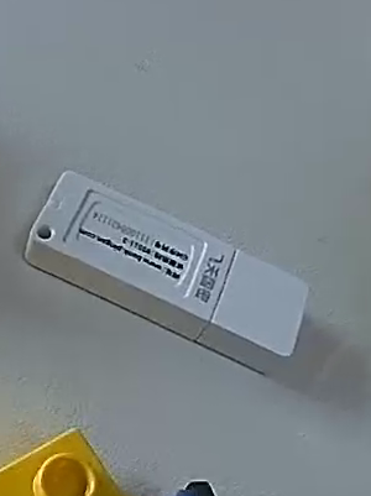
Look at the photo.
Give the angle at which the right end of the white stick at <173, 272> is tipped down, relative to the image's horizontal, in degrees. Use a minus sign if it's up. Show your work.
Ends: right <305, 340>; left <39, 207>
Result: 27
